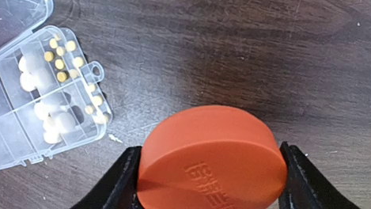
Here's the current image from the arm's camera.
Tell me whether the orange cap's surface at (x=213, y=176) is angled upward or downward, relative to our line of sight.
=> Downward.
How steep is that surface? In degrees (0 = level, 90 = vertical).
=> 13 degrees.
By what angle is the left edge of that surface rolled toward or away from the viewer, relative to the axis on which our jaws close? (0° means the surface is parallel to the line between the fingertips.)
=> 5 degrees toward the viewer.
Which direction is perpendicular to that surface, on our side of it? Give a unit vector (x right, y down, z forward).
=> [0.01, 0.50, -0.86]
